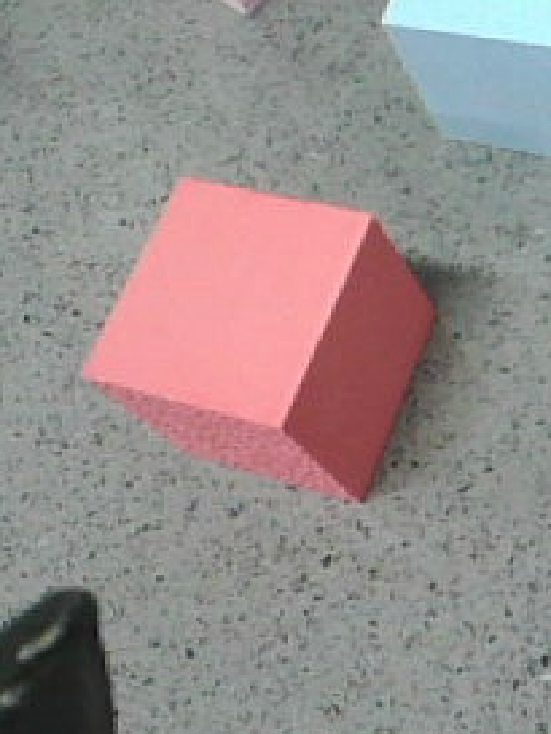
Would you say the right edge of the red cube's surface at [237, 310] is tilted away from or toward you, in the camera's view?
Toward me

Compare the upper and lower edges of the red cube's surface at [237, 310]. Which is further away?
The upper edge

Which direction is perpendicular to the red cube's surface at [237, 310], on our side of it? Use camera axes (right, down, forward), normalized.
(-0.38, -0.39, -0.84)

